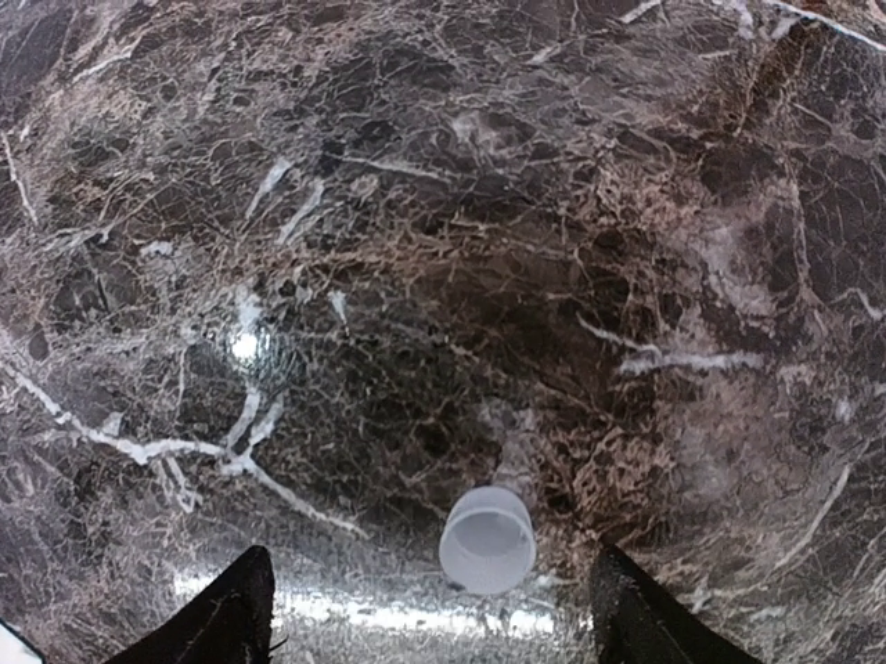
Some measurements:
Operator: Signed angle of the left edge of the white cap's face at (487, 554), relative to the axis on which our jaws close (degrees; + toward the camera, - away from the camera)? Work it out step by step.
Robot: Normal (right, down, forward): [-0.15, -0.19, -0.97]
Line between the fingertips: [1.00, -0.01, 0.02]
Result: -10
